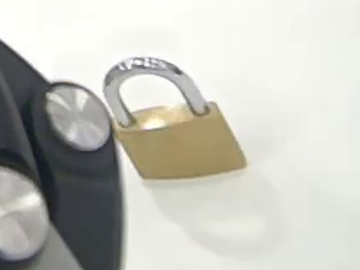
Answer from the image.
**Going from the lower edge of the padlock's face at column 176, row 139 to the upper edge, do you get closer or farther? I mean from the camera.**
Closer.

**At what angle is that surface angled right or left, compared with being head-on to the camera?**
0 degrees.

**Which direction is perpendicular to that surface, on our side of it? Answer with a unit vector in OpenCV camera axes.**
[0.01, 0.68, -0.73]

